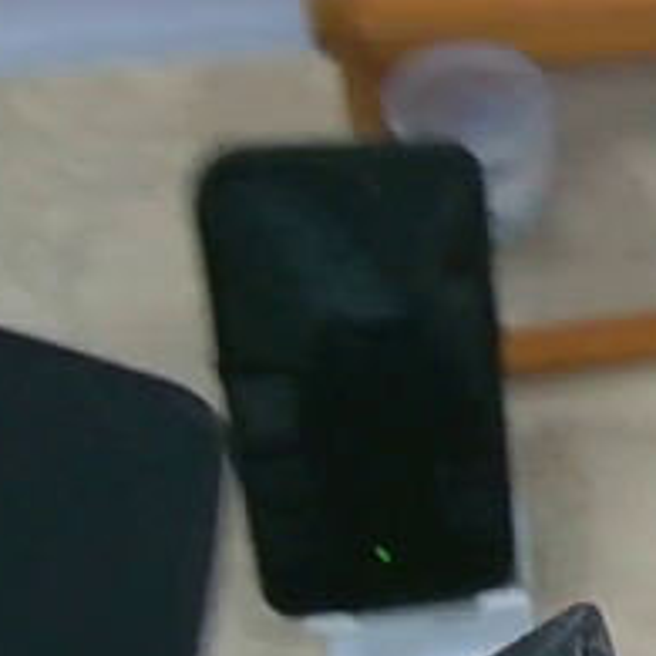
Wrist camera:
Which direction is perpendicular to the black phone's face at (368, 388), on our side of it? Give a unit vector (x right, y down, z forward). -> (-0.02, 0.42, -0.91)
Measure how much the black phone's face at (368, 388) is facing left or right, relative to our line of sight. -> 0°
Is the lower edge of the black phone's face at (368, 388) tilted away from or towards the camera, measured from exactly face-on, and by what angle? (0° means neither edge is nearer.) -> away from the camera by 27°
